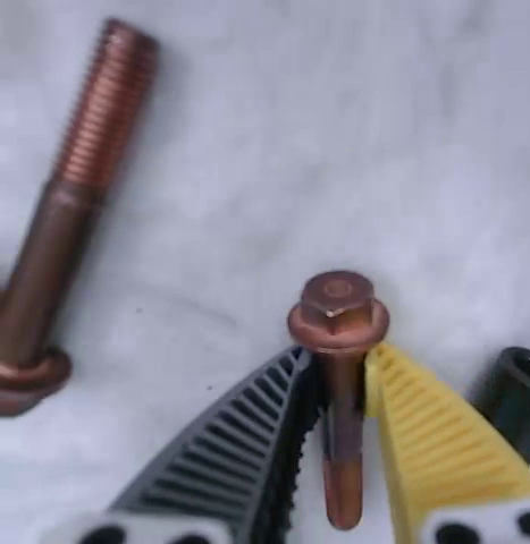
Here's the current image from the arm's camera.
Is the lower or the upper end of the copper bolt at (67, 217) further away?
Lower

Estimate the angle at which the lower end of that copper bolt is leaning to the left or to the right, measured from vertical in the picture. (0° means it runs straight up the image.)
Left by 19 degrees

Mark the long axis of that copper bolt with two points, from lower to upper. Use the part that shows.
(1, 415) and (133, 28)

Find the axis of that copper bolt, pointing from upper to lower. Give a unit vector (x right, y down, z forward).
(-0.40, 0.85, 0.34)

